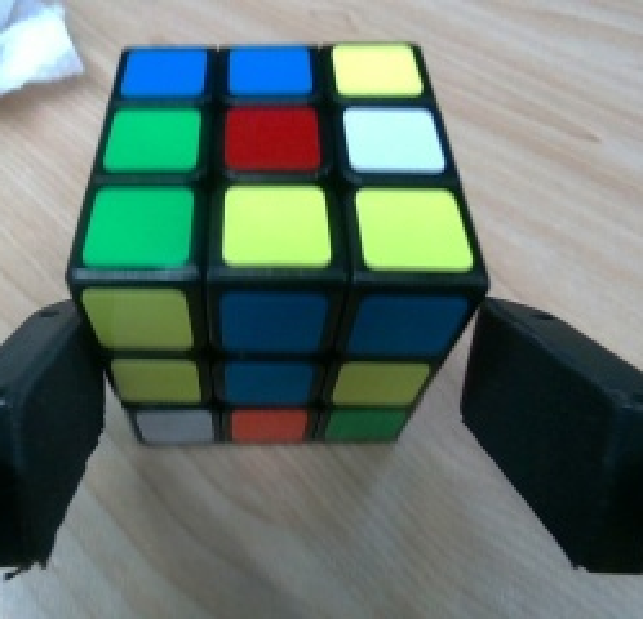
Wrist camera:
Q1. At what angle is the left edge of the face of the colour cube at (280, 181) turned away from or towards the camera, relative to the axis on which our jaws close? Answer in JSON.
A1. {"direction": "away", "degrees": 2}

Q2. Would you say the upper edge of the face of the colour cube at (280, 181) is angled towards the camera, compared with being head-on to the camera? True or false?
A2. False

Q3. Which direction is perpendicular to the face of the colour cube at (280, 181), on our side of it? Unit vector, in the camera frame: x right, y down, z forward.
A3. (0.10, -0.55, -0.83)

